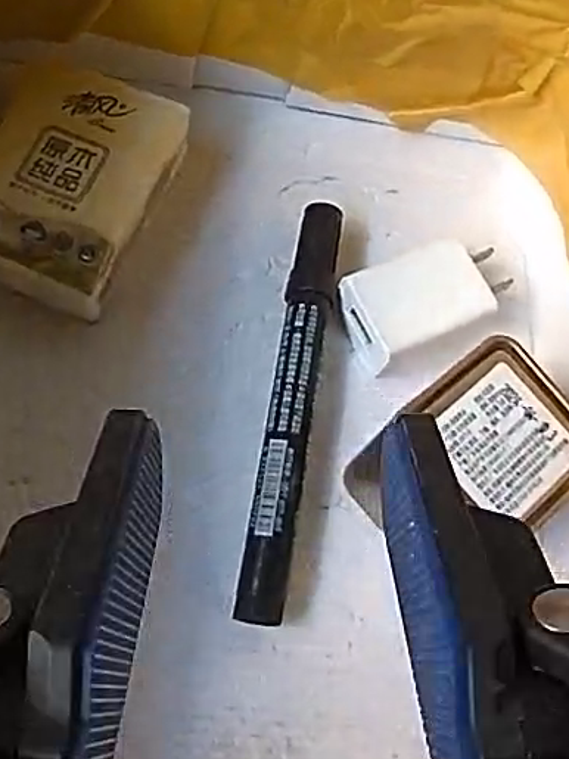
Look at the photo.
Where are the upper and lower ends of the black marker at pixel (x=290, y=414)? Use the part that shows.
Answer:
(x=323, y=202) and (x=256, y=625)
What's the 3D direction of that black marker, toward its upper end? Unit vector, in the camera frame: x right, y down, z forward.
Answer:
x=0.15, y=-0.92, z=0.35
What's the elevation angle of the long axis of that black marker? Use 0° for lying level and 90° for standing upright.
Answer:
1°
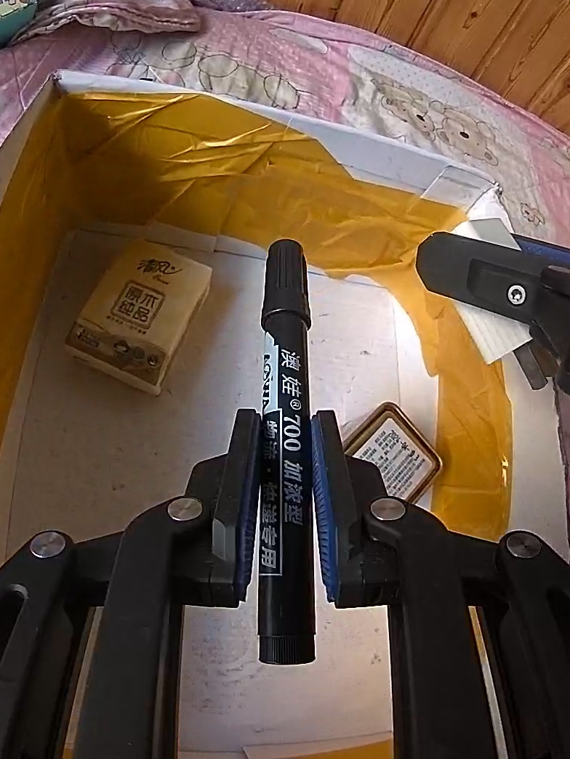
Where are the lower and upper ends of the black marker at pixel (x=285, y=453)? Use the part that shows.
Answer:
(x=285, y=664) and (x=286, y=240)
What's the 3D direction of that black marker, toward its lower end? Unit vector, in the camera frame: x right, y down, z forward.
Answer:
x=0.00, y=0.87, z=-0.49
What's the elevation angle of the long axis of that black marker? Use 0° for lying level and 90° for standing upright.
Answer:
11°
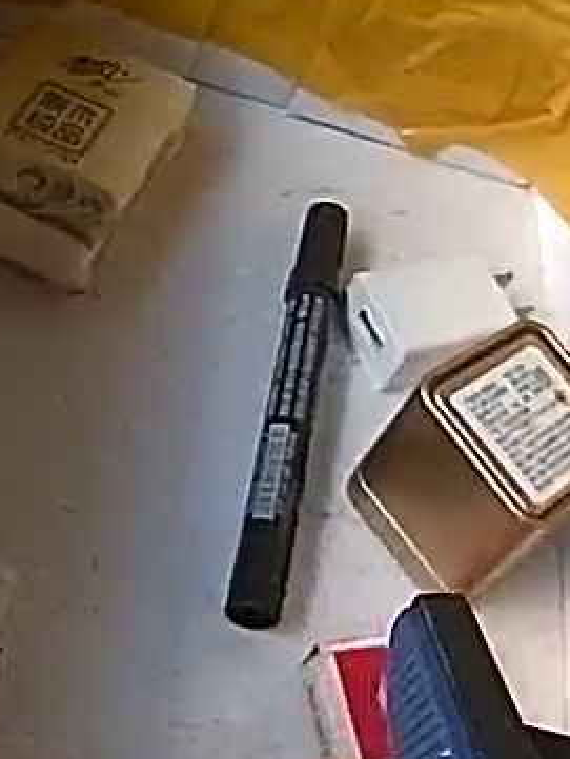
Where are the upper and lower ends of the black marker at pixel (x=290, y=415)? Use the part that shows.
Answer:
(x=329, y=202) and (x=248, y=627)
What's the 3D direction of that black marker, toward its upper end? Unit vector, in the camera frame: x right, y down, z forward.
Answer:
x=0.16, y=-0.80, z=0.58
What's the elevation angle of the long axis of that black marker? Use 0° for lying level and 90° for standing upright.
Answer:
1°
